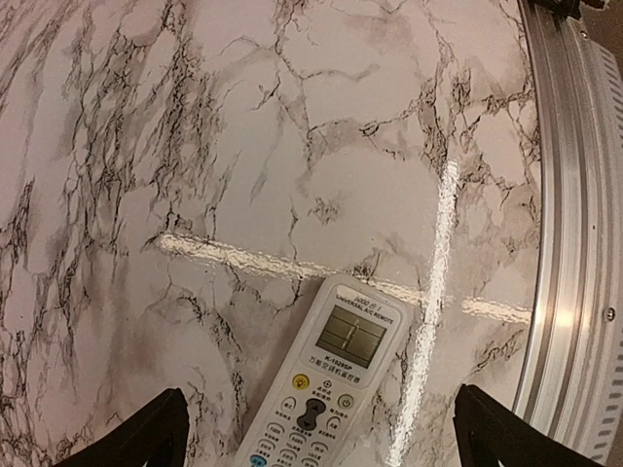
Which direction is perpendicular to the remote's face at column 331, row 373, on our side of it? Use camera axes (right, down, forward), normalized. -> x=-0.03, y=-0.18, z=-0.98
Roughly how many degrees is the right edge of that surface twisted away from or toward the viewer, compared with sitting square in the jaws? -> 0 deg
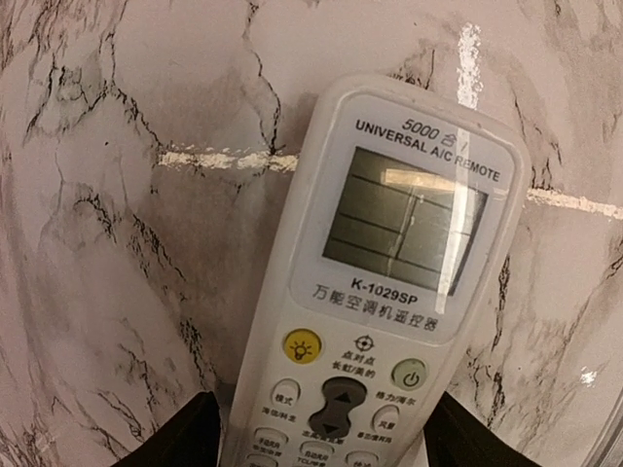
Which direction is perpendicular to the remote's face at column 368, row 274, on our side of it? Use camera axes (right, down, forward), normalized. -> x=-0.09, y=0.14, z=-0.99
